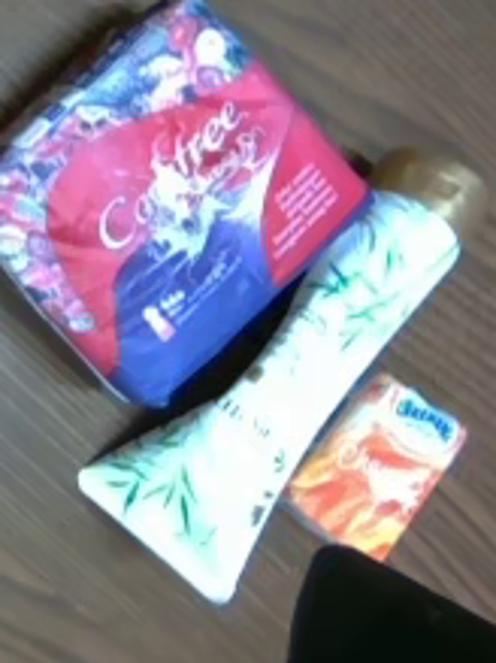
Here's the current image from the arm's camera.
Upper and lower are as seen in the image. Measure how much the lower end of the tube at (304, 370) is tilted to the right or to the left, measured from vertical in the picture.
to the left by 39°

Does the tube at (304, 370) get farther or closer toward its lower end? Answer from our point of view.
closer

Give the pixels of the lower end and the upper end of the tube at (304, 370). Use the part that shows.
(154, 554) and (467, 168)

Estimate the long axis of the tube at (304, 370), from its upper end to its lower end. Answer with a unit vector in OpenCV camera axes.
[-0.58, 0.77, -0.28]

